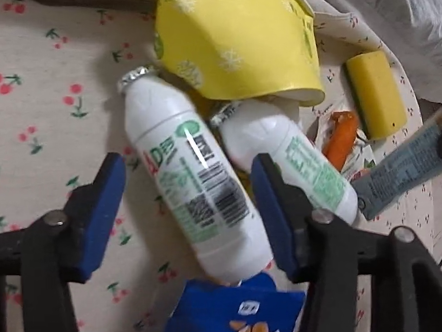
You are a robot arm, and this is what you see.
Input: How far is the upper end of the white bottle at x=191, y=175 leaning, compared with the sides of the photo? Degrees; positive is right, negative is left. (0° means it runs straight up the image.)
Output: -30
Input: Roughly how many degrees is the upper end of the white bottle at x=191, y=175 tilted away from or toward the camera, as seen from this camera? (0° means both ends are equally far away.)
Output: 5 degrees away from the camera.
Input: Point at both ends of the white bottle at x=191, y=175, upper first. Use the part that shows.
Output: x=133, y=70 and x=252, y=276
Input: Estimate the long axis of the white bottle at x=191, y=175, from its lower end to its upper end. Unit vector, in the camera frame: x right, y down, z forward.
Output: [-0.51, -0.86, 0.04]
